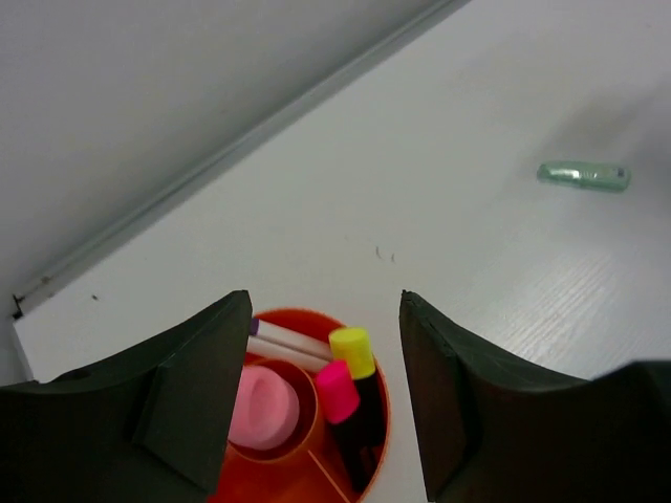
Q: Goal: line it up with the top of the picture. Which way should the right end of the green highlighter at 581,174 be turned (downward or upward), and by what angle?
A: turn it up by 6°
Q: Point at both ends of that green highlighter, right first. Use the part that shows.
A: 630,179 and 538,169
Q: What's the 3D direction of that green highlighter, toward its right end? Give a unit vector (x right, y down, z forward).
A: (0.92, 0.18, -0.34)
